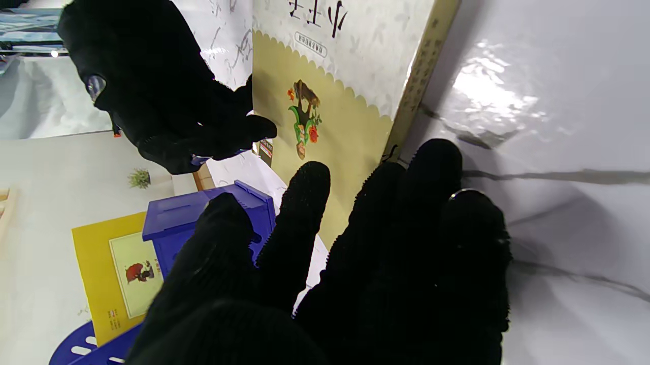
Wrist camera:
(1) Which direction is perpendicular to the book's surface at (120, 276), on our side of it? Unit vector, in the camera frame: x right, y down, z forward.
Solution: [0.32, -0.14, -0.94]
